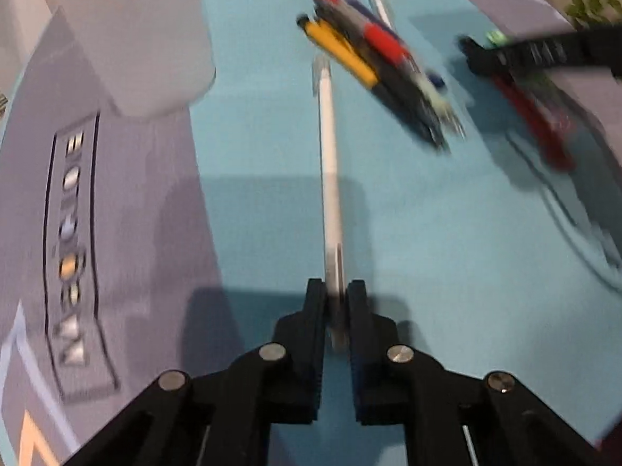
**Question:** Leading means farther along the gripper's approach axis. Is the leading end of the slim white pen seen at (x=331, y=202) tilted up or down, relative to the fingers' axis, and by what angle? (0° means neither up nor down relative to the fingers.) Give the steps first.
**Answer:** Ends: upper (x=324, y=54); lower (x=339, y=349)
Axis, lower to upper (right, down, forward): (-0.02, -0.93, 0.37)
Fingers: (0.08, -0.34, 0.94)
Result: Up by 49 deg.

